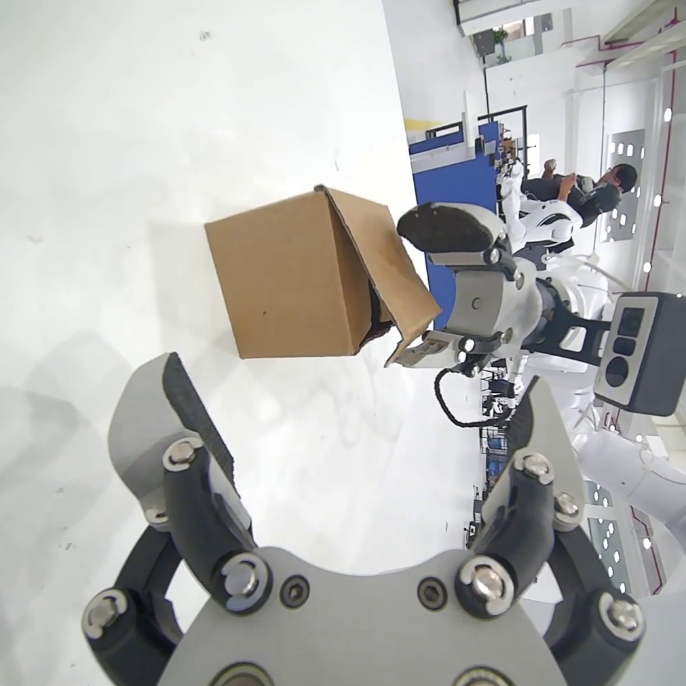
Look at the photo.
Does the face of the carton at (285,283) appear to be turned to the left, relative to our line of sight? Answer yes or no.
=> Yes.
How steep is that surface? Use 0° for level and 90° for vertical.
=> 87 degrees.
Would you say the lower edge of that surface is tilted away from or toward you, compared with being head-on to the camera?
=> Away.
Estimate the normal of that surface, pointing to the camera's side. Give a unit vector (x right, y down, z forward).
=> x=-0.38, y=0.28, z=-0.88
